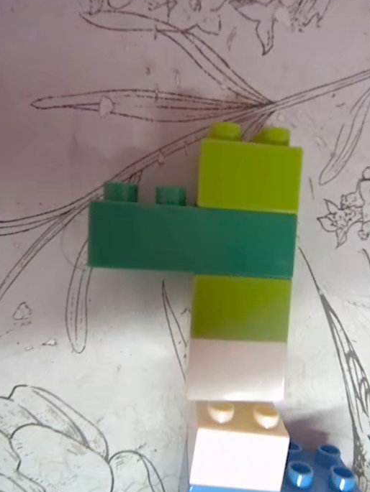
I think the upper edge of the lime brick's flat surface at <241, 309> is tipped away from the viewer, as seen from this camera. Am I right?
no
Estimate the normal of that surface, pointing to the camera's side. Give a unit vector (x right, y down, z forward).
x=0.00, y=0.08, z=-1.00
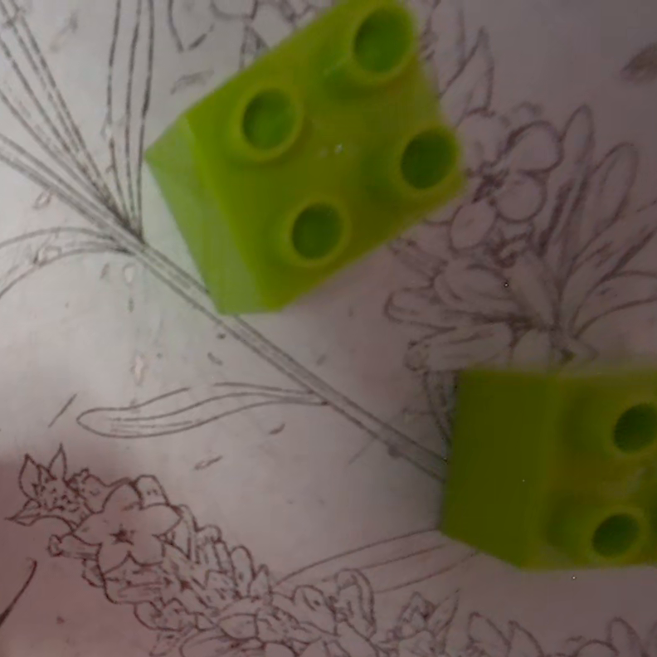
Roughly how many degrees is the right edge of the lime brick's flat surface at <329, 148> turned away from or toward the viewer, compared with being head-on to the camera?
away by 27°
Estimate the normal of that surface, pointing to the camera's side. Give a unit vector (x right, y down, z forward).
x=0.47, y=0.00, z=-0.88
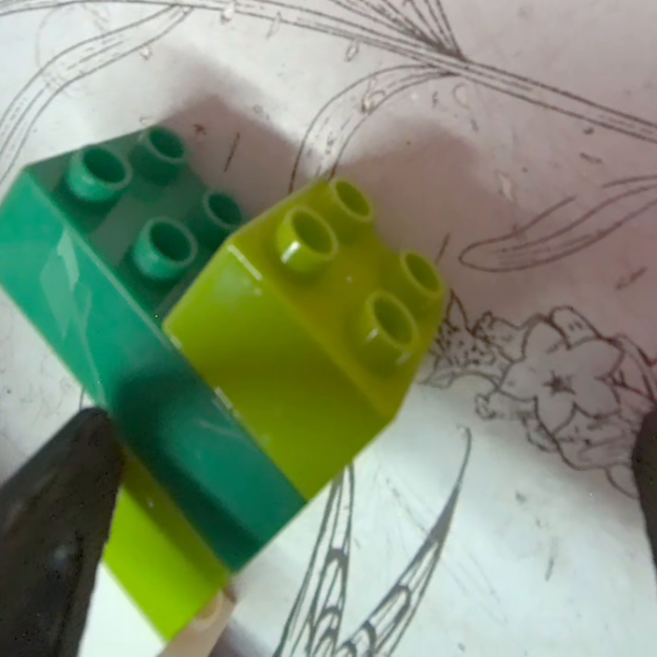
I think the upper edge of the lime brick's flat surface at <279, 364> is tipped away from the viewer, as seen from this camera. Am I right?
no
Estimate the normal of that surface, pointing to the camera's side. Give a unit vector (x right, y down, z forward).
x=-0.33, y=0.42, z=-0.84
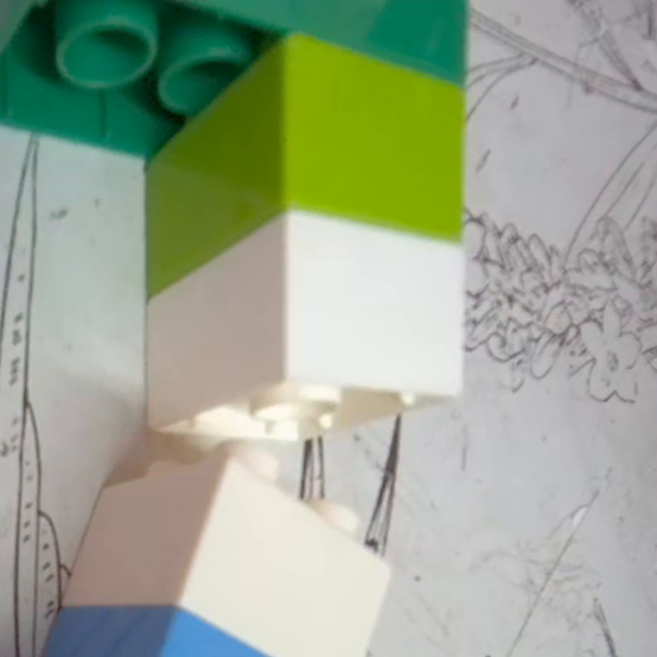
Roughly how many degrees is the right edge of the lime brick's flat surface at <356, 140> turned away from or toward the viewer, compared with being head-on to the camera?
away by 46°
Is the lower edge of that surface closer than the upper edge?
yes
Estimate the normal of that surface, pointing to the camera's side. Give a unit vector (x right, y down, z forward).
x=0.67, y=-0.23, z=-0.70
